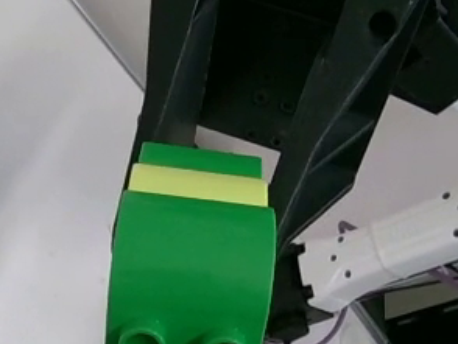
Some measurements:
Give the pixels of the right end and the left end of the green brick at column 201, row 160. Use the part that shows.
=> column 262, row 169 and column 140, row 152
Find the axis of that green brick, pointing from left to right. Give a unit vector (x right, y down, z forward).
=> x=0.99, y=0.14, z=0.08
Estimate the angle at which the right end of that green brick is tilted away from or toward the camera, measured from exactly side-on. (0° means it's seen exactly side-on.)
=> 2 degrees away from the camera
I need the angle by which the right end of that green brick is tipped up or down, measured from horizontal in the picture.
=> 8 degrees down
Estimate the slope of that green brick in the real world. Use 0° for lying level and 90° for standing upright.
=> 44 degrees
